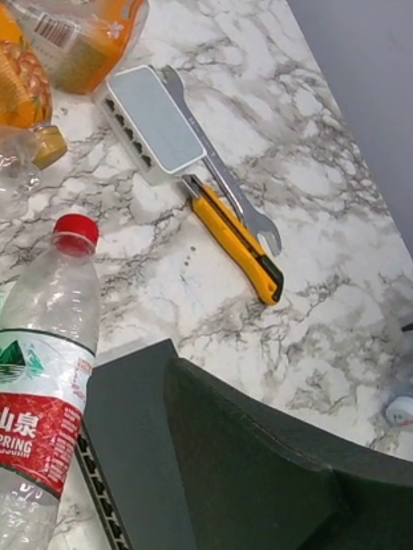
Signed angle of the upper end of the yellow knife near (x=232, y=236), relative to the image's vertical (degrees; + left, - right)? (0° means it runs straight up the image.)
39

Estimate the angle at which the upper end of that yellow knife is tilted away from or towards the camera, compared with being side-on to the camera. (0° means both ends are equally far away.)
Towards by 9 degrees

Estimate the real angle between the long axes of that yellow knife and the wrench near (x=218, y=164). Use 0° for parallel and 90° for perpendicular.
9 degrees

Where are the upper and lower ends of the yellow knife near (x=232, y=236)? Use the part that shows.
(x=183, y=175) and (x=283, y=298)

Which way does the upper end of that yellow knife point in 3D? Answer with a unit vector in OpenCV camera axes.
[-0.60, -0.78, -0.18]

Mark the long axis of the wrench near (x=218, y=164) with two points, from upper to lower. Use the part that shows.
(x=160, y=71) and (x=274, y=256)

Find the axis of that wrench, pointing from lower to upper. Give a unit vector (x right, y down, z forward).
[-0.50, -0.86, -0.10]

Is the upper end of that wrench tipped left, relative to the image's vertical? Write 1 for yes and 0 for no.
1

